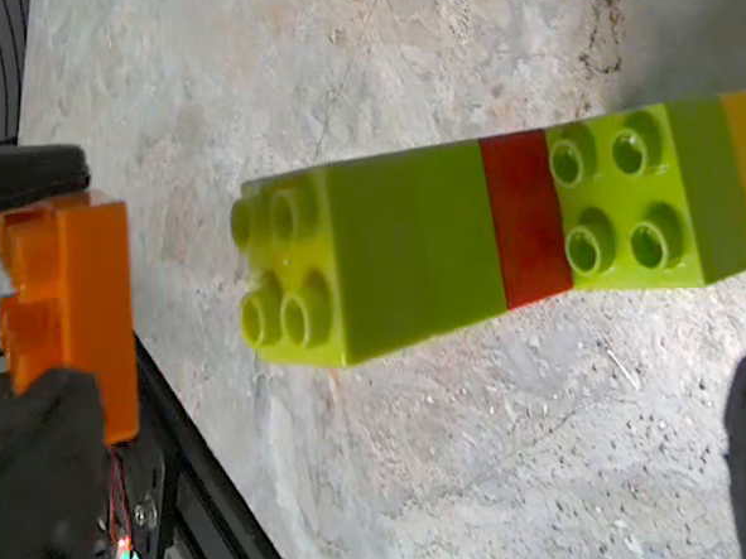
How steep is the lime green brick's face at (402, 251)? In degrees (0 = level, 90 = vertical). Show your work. Normal (right, down, forward): [0.49, -0.01, -0.87]
Up: [-0.79, 0.21, -0.57]
Result: 84 degrees
